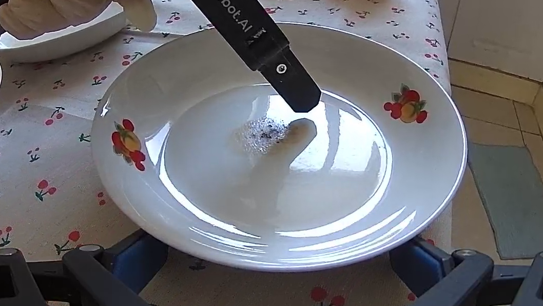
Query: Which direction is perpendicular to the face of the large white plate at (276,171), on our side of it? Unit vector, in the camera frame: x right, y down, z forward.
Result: x=0.01, y=-0.69, z=-0.73
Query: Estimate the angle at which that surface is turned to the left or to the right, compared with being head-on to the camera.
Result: 2 degrees right
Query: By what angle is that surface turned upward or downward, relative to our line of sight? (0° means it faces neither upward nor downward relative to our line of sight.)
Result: 41 degrees up
